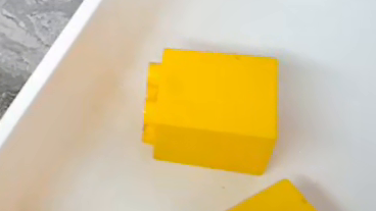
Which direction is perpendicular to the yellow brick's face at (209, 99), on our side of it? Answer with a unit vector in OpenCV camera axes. [0.10, -0.41, -0.91]
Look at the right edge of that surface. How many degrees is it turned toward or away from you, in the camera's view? 7° away from me
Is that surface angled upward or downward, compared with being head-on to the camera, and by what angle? 25° upward
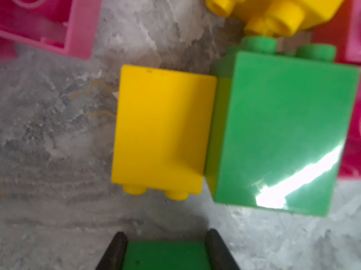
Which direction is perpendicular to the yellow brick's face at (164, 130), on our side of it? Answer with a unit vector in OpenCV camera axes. [0.06, 0.24, -0.97]
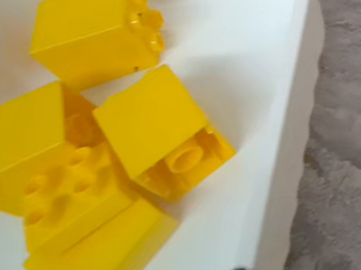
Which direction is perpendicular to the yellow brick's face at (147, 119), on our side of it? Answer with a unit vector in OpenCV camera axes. [-0.44, -0.38, -0.81]
